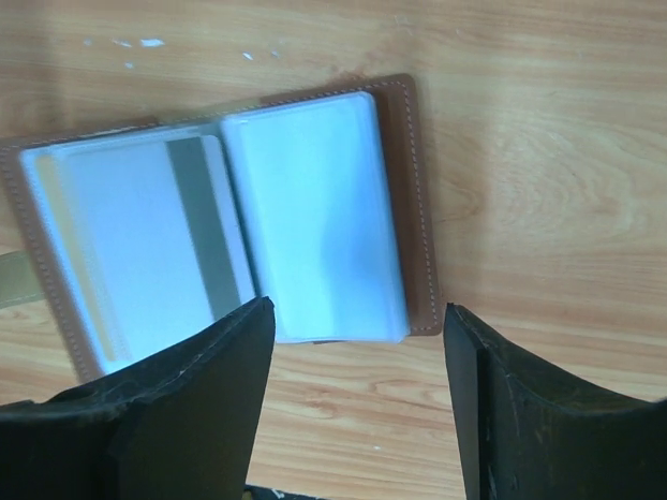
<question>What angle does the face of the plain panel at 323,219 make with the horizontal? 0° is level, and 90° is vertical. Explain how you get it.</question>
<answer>Normal (right, down, forward): [-0.19, 0.33, -0.92]
Up: [-0.20, 0.31, -0.93]
Result: 1 degree</answer>
